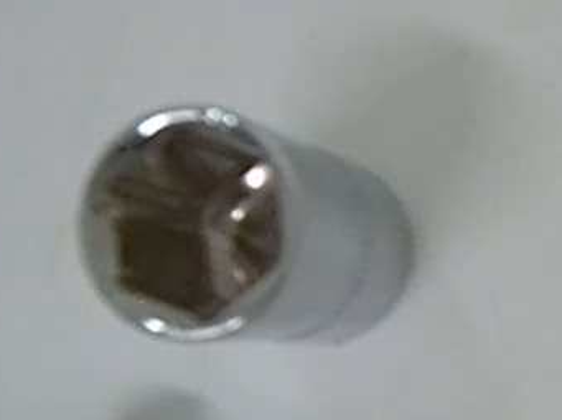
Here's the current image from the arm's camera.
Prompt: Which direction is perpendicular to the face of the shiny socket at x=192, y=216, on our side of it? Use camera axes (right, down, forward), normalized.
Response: [-0.28, -0.03, -0.96]

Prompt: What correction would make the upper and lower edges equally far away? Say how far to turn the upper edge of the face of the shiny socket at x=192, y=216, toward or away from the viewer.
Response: Turn it 1° toward the viewer

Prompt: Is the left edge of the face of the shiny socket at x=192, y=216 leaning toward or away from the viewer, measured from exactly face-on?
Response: Away

